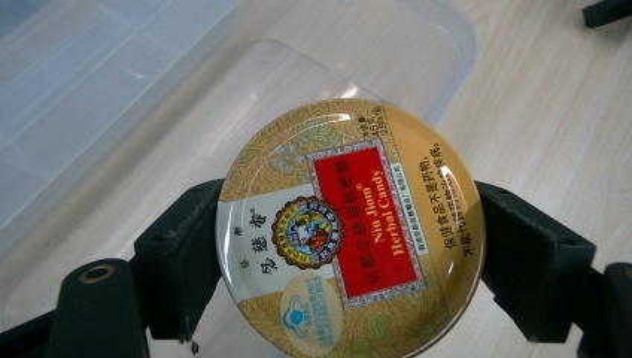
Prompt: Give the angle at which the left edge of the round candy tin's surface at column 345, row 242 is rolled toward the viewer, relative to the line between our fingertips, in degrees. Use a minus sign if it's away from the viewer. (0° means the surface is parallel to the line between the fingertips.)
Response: 1

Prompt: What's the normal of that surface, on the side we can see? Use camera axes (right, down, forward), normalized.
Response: (0.02, -0.18, -0.98)

